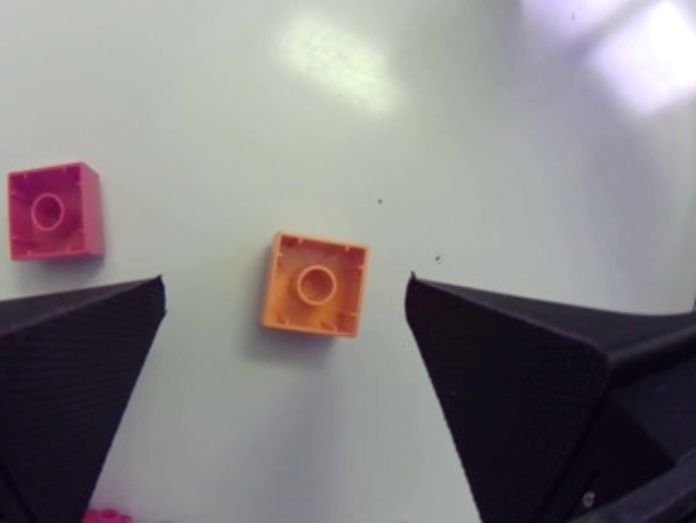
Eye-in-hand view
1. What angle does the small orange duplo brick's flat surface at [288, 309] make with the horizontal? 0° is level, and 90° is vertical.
2 degrees
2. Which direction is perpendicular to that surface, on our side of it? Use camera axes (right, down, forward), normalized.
(0.24, -0.04, -0.97)
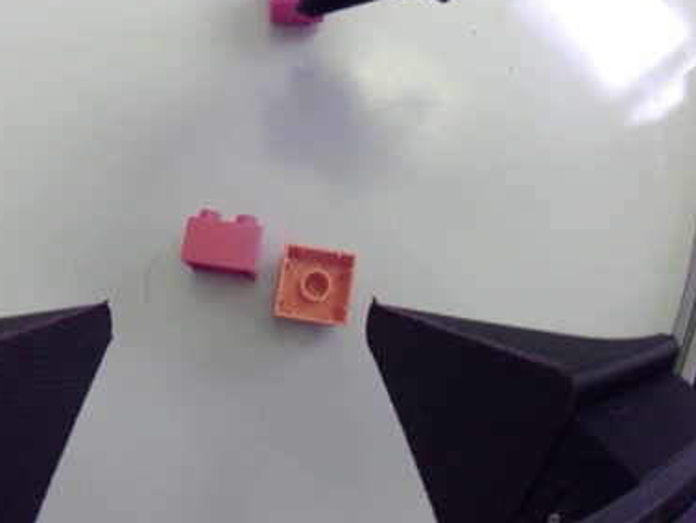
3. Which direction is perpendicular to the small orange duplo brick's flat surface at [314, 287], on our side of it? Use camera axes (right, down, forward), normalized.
(0.07, -0.13, -0.99)
